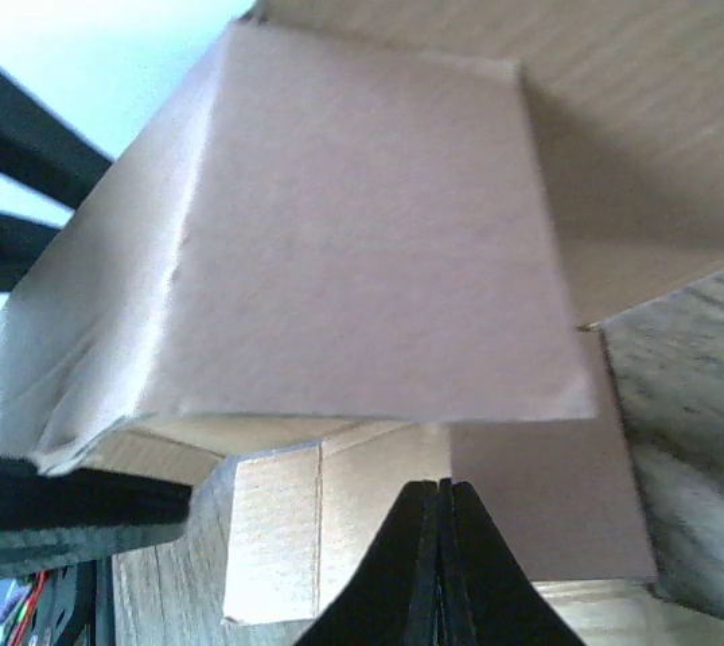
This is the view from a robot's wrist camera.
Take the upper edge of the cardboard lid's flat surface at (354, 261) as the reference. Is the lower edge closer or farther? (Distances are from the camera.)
closer
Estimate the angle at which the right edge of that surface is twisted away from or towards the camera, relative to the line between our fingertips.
14 degrees away from the camera
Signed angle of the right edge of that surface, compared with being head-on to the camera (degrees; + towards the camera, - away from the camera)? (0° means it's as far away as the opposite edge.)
-8
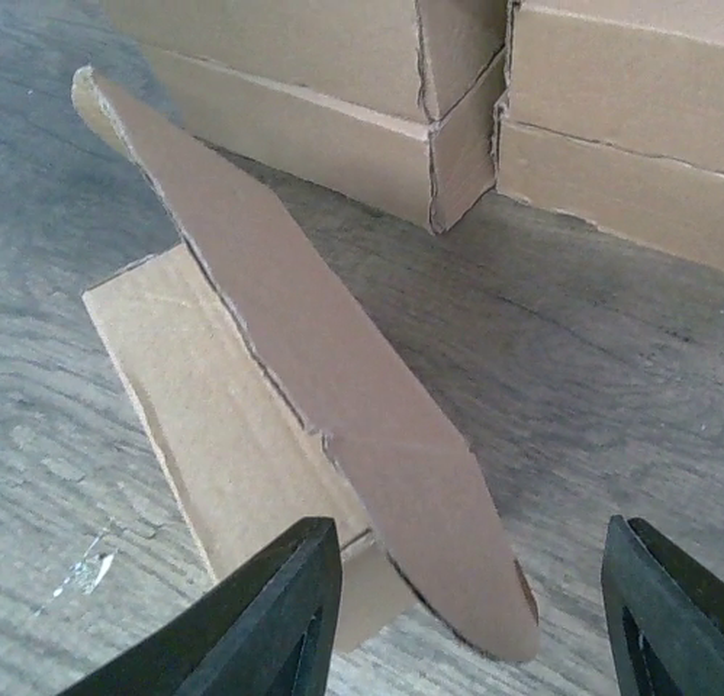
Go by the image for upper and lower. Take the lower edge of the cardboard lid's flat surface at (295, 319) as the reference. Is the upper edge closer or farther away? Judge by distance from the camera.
farther away
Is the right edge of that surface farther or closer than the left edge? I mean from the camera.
farther
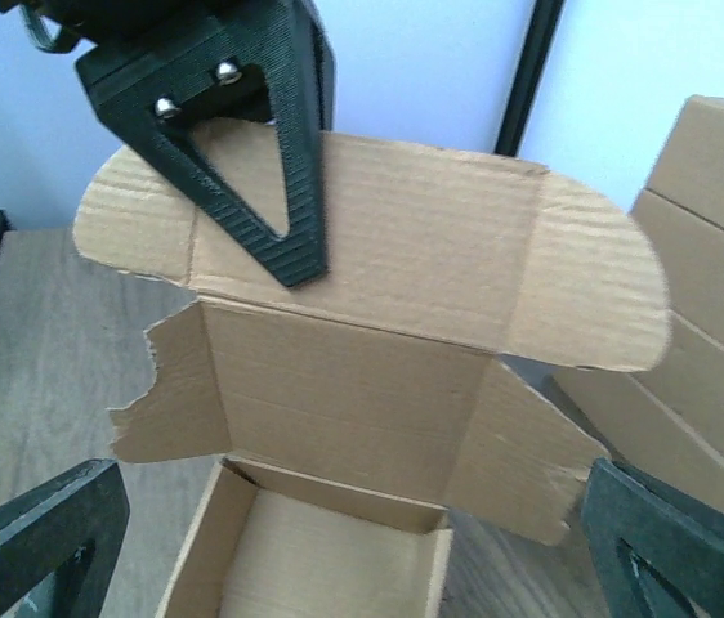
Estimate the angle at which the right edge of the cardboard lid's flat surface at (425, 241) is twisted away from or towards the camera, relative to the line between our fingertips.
9 degrees towards the camera
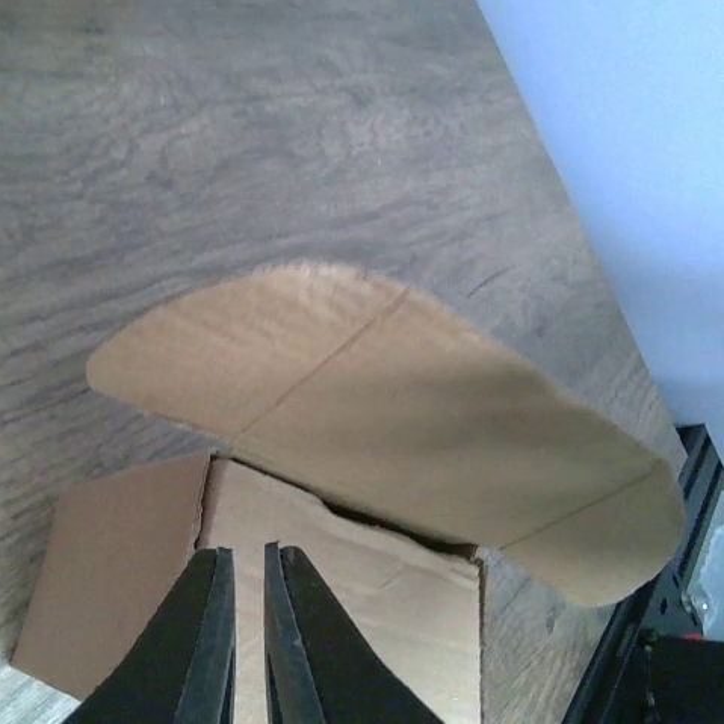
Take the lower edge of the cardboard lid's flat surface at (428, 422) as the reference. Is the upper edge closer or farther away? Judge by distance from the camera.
closer
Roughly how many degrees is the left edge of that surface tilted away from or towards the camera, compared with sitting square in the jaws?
3 degrees towards the camera
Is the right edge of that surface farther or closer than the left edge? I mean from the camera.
farther
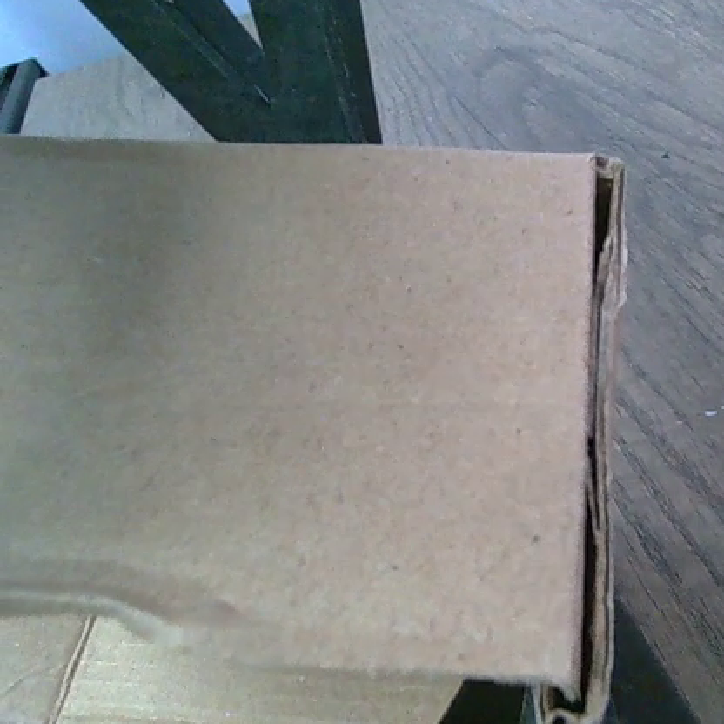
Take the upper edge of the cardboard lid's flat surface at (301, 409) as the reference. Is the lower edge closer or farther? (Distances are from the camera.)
closer
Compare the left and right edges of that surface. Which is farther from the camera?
the left edge
